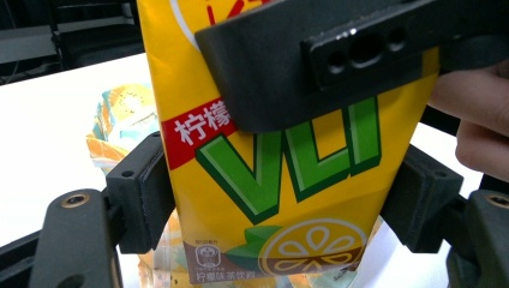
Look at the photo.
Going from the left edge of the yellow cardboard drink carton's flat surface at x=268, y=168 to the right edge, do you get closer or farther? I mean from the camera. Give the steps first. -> Normal (right, down, forward): x=0.12, y=0.53, z=-0.84
Result: Farther
